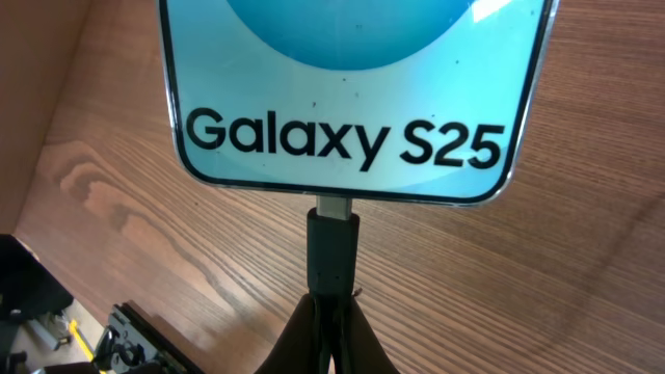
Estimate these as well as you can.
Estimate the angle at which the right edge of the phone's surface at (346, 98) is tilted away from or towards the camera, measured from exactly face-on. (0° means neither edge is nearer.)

4° towards

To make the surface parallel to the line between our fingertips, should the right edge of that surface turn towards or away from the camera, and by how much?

turn it 7° away from the camera

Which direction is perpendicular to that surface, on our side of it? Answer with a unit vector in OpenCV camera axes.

x=-0.12, y=0.34, z=-0.93

